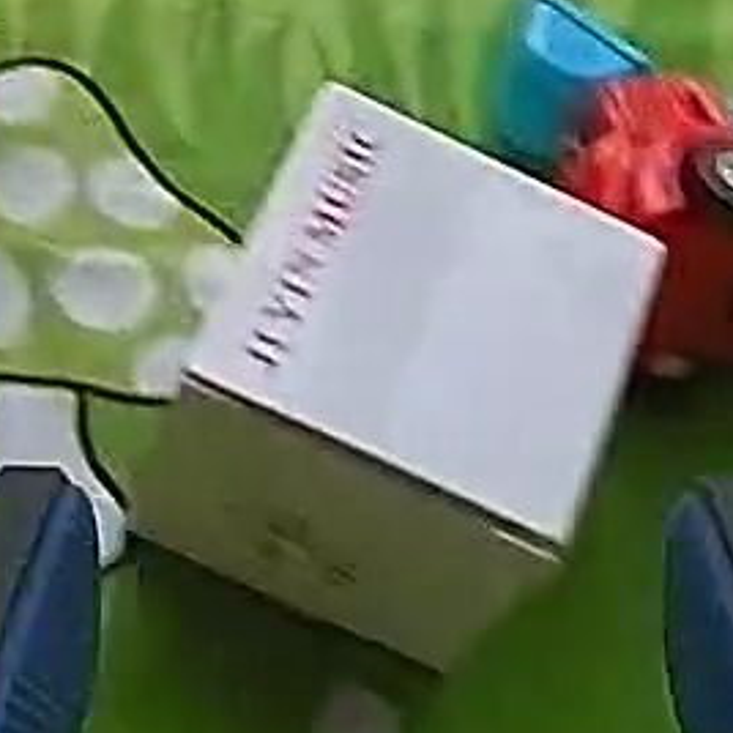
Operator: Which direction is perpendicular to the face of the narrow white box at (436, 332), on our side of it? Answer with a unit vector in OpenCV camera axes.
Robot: x=0.28, y=-0.43, z=-0.86
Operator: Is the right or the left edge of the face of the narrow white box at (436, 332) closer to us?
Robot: left
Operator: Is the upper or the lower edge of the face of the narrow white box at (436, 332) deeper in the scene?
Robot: upper
